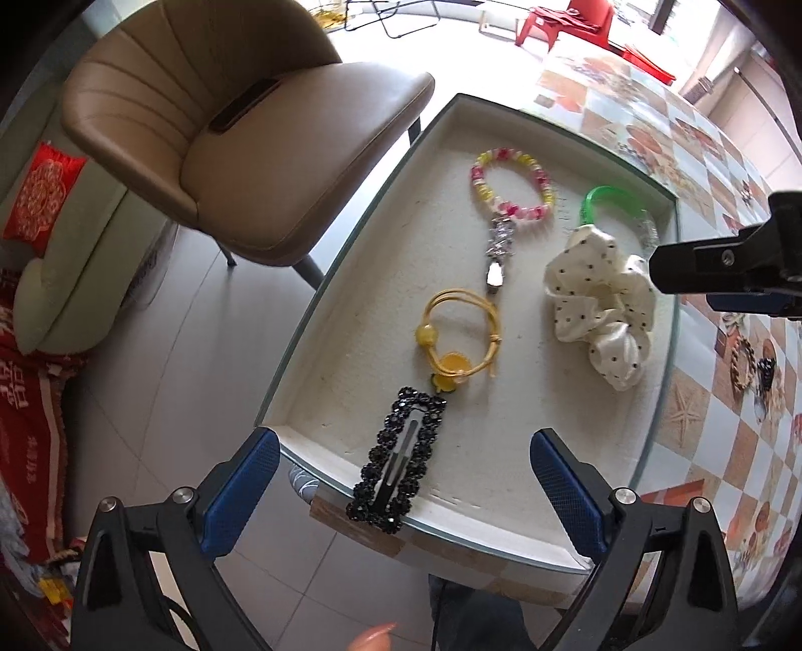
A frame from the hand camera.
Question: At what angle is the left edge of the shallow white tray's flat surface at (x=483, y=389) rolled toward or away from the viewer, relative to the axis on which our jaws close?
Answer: 5 degrees away

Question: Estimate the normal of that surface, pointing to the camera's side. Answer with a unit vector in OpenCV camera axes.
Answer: x=-0.08, y=-0.24, z=-0.97

